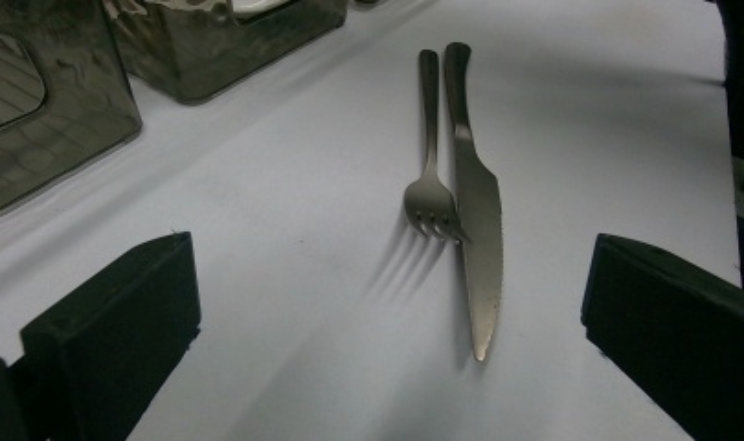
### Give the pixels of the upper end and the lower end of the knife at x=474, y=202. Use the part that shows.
x=448, y=44 and x=499, y=360

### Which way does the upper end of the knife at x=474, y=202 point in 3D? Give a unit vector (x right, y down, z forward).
(0.05, -0.75, 0.66)

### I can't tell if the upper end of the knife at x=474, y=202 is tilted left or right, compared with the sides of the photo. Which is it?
left

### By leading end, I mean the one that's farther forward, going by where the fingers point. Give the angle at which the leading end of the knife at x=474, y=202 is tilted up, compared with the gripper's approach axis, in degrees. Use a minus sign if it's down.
31

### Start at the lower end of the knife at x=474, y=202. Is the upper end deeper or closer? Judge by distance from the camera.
deeper

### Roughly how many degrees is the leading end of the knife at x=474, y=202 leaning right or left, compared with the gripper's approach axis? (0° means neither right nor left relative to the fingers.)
right by 5 degrees

